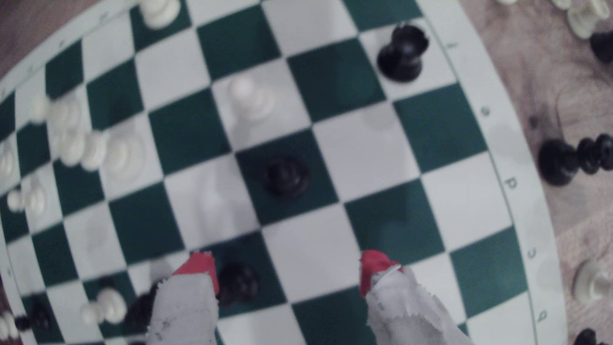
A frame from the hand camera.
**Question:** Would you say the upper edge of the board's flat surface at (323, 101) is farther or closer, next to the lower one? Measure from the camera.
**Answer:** Farther.

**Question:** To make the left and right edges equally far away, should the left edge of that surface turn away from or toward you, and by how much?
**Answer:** Turn it 1° toward me.

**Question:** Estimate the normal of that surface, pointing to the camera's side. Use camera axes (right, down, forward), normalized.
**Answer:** x=-0.06, y=-0.10, z=-0.99

